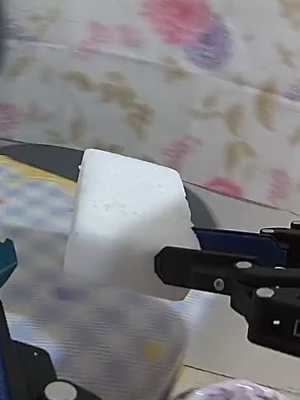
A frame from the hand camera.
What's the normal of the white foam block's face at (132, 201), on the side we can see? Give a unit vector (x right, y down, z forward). [0.32, -0.82, -0.48]
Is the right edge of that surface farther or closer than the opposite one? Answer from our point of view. Farther
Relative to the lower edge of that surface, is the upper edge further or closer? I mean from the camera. Further
